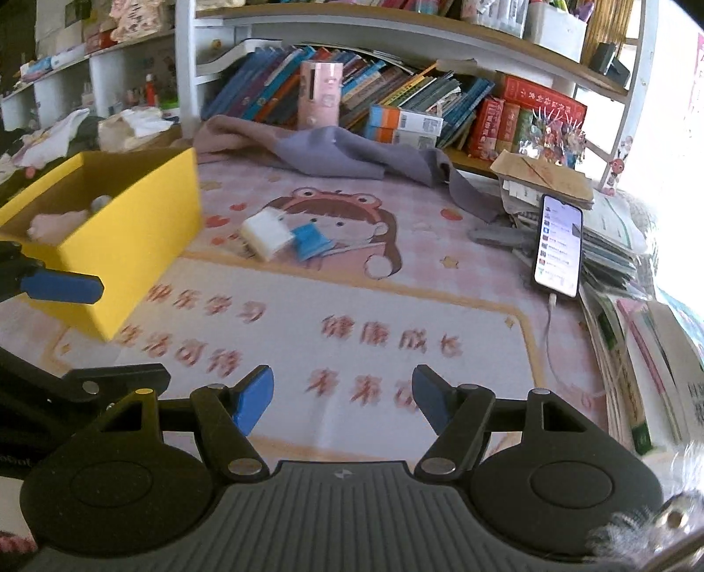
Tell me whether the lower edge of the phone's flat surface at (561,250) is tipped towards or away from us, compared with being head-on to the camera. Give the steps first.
Normal (right, down, forward): (-0.11, -0.38, -0.92)
Result: towards
